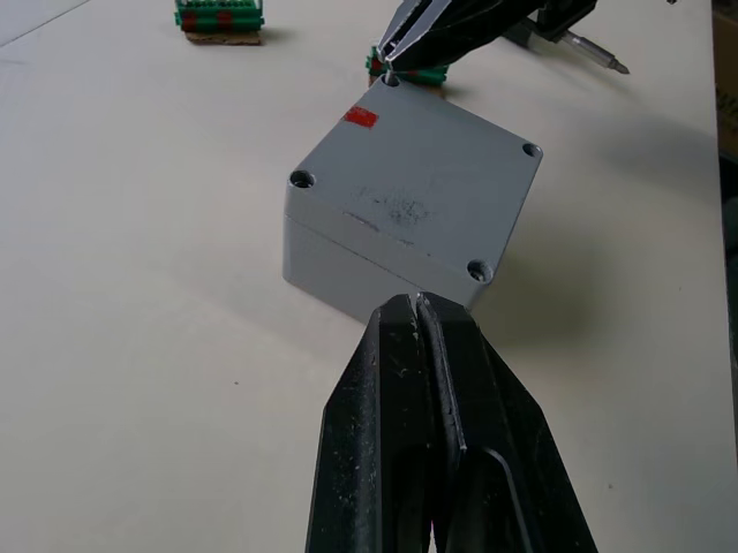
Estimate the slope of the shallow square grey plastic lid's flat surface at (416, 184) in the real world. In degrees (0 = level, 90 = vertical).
1°
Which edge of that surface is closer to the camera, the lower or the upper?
Lower
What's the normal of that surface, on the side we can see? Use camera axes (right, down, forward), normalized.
[0.17, -0.51, -0.84]
